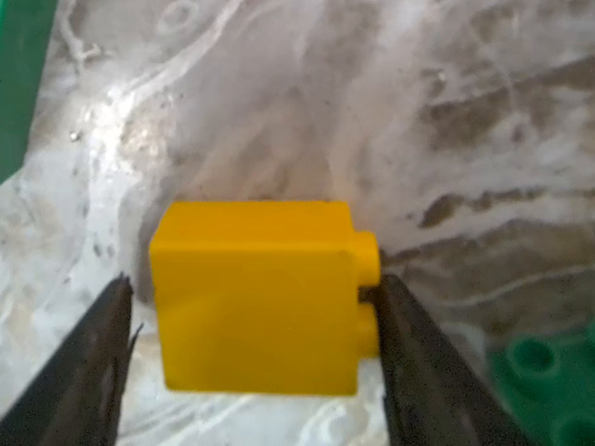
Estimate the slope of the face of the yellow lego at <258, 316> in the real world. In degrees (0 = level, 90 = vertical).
1°.
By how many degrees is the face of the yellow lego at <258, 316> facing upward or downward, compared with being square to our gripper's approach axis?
15° up.
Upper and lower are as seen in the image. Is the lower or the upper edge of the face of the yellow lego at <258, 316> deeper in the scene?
Lower.
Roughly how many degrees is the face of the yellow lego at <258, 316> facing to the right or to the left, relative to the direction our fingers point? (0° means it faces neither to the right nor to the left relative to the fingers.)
5° left.
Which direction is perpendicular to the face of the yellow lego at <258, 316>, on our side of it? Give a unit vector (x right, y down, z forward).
[0.01, 0.53, -0.85]
